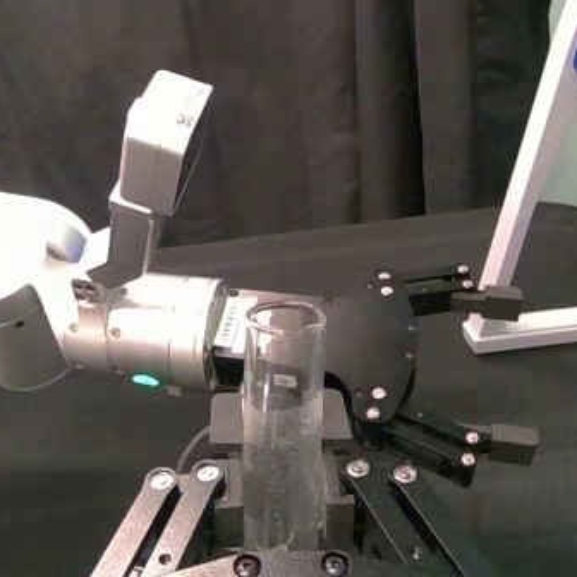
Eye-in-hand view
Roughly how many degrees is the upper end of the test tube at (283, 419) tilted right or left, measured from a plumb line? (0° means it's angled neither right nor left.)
Right by 9°
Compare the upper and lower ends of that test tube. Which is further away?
Lower
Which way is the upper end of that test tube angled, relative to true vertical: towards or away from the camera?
Away
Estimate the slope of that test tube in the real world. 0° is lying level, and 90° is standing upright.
69°
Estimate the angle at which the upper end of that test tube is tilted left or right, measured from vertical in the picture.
Right by 1°
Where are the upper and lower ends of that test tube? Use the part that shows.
(286, 300) and (281, 552)
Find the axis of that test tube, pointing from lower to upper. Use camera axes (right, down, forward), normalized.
(0.02, -0.98, -0.17)
